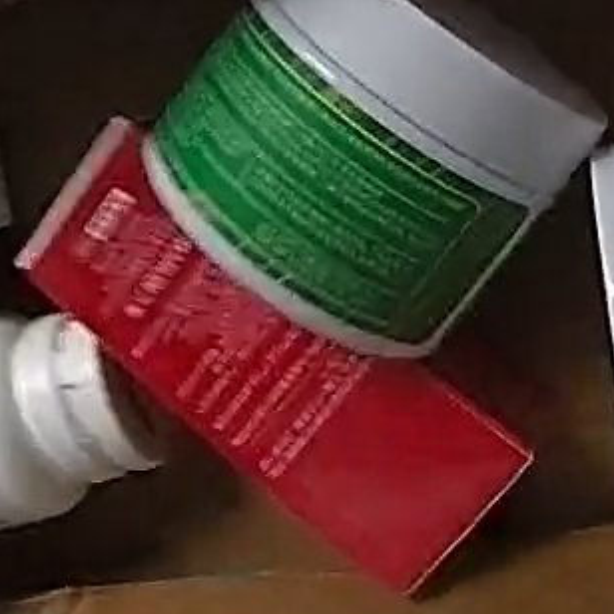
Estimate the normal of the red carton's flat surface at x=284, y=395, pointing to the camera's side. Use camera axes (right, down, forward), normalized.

(-0.33, 0.20, -0.92)

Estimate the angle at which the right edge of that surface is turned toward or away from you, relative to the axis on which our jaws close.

19° toward me.

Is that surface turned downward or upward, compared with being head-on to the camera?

Downward.

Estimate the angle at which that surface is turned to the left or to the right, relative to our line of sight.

21° to the left.

